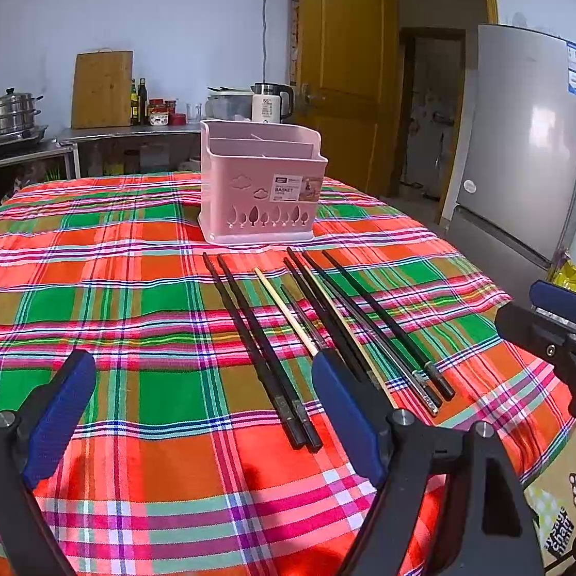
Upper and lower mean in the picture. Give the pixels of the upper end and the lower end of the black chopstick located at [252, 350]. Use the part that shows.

[203, 253] and [301, 447]

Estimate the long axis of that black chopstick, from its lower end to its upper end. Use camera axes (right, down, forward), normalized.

(-0.45, -0.56, 0.70)

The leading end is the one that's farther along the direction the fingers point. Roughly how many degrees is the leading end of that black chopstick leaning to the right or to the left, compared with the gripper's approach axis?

left by 14°

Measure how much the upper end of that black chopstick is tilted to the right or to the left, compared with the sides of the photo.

left by 27°

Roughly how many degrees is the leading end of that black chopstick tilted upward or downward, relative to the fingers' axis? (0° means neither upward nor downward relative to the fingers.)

up by 16°

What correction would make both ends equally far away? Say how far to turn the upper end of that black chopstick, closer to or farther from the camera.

turn it closer to the camera by 44°

